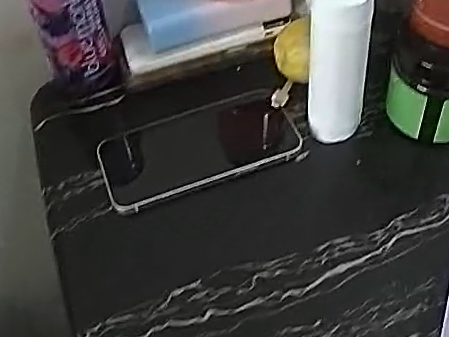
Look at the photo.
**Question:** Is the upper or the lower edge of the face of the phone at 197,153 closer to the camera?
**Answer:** The lower edge

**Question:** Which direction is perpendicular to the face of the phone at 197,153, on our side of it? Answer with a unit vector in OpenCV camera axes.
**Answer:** (-0.09, -0.62, -0.78)

